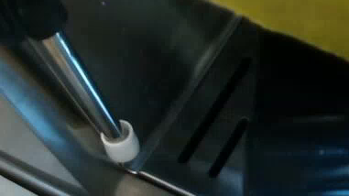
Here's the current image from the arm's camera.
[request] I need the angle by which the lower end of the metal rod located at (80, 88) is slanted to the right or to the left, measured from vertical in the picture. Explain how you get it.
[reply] Ends: lower (115, 139); upper (44, 33)
Result: 34° right
